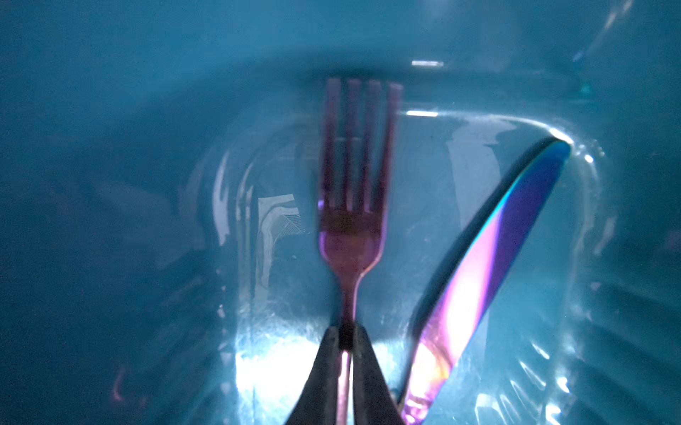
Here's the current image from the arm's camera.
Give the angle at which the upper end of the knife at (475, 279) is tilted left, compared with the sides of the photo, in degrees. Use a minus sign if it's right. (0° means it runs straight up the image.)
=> -28
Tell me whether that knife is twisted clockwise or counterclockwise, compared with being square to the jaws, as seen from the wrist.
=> clockwise
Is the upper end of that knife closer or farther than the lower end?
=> closer
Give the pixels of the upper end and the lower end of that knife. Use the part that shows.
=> (551, 137) and (401, 418)
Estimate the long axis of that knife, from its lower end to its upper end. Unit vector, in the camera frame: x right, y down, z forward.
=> (0.38, -0.90, -0.21)
